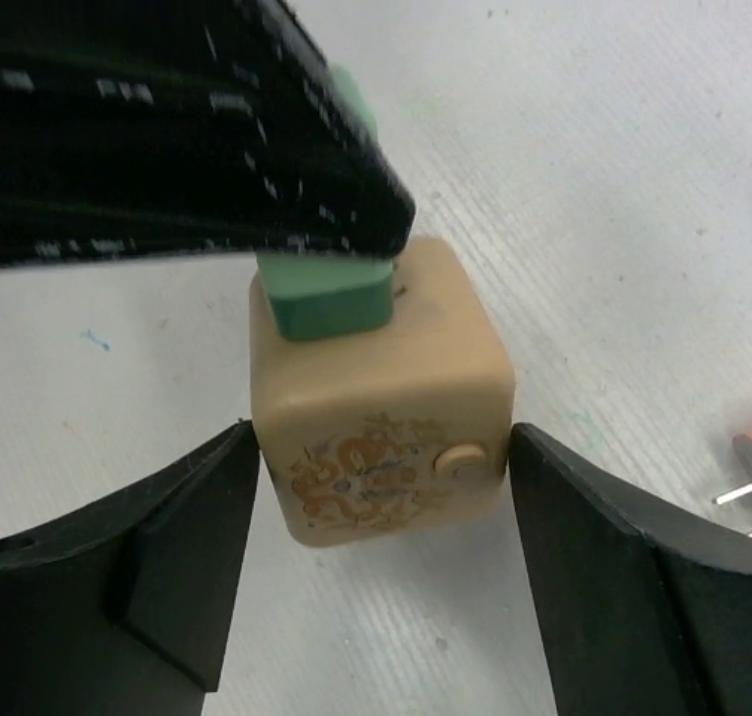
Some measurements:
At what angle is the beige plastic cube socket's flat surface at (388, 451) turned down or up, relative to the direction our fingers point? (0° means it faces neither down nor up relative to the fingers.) Up by 12 degrees
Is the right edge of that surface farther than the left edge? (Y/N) Y
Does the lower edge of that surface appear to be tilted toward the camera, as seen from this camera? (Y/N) N
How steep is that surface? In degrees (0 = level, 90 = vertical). 52 degrees
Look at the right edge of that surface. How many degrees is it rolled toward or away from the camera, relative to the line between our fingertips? Away from the camera by 8 degrees
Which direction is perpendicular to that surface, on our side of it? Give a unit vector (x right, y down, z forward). x=0.13, y=0.60, z=-0.79
